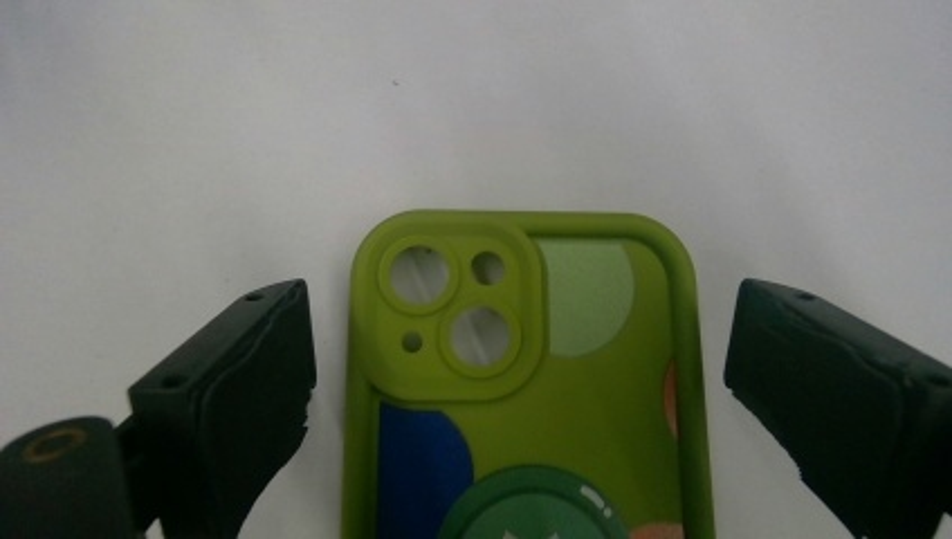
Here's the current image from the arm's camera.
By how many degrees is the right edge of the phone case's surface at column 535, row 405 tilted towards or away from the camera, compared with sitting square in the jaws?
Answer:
Away by 2°.
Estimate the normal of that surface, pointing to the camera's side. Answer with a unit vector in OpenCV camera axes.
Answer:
x=0.04, y=-0.14, z=-0.99
